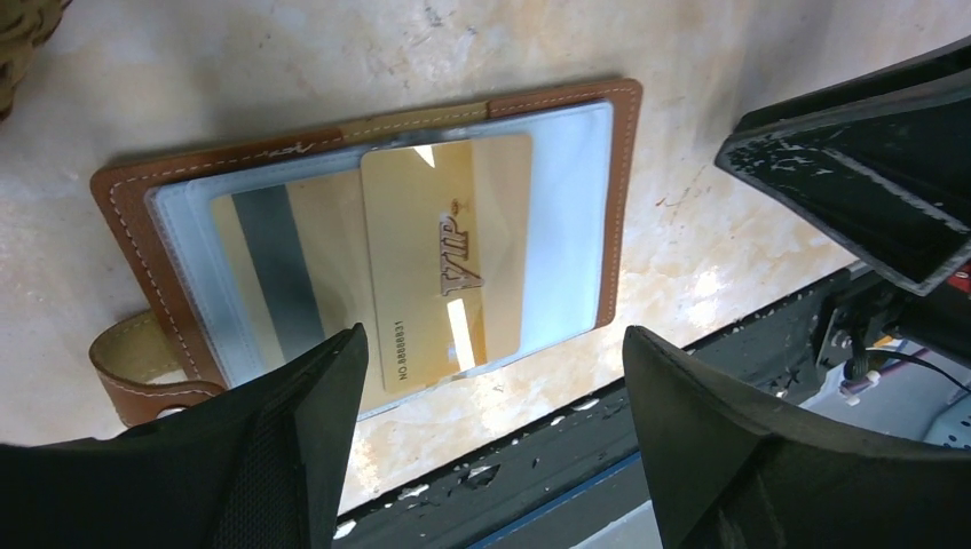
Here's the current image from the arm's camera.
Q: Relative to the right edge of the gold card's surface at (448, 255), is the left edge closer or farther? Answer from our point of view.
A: closer
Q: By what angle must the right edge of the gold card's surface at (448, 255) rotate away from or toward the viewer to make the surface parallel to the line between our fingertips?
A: turn it 28° toward the viewer
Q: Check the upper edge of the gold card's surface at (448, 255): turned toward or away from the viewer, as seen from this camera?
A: toward
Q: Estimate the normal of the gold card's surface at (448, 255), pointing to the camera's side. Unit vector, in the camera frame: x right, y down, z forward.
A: (0.46, 0.44, -0.77)
